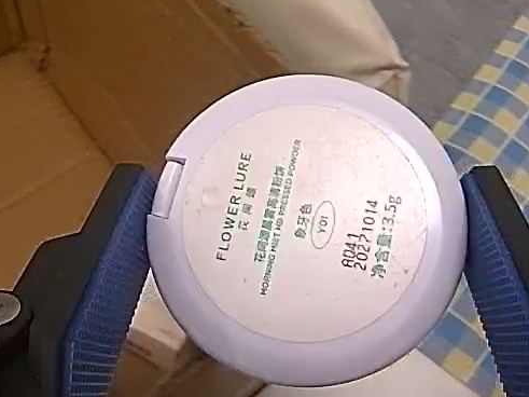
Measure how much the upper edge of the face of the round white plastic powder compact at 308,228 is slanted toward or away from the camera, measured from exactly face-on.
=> 9° away
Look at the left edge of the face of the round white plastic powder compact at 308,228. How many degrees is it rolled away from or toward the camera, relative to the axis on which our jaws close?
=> 0°
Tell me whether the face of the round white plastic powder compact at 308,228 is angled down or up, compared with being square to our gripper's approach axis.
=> up
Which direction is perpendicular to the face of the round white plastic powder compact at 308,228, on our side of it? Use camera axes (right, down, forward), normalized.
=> (-0.04, -0.20, -0.98)
